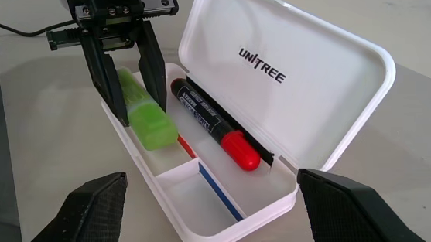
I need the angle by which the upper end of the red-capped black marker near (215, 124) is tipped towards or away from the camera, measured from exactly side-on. Away from the camera by 38°
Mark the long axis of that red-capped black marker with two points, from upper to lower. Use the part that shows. (172, 81) and (257, 167)
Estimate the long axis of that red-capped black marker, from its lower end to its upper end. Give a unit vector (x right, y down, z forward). (-0.56, -0.57, 0.60)
